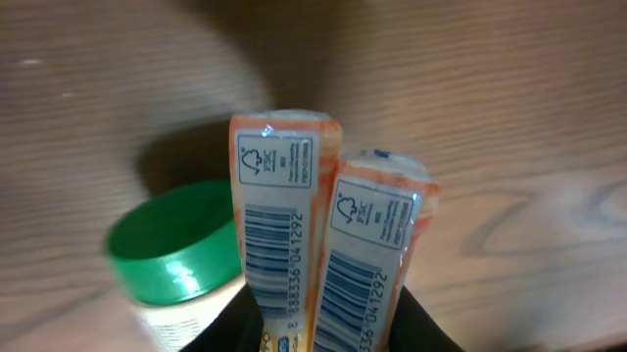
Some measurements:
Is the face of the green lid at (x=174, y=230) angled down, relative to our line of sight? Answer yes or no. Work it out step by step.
Normal (right, down, forward): x=-0.19, y=-0.77, z=-0.60
Result: no
